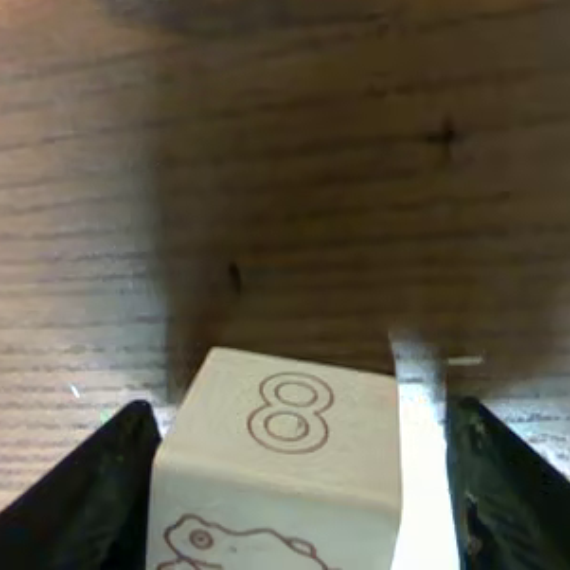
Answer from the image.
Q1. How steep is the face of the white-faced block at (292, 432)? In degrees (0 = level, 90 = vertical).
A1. 84°

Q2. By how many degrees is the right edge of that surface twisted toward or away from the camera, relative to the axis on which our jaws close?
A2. away by 7°

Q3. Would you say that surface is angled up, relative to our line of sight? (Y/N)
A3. Y

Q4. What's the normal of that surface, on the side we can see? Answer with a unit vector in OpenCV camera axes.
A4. x=0.12, y=-0.86, z=-0.49

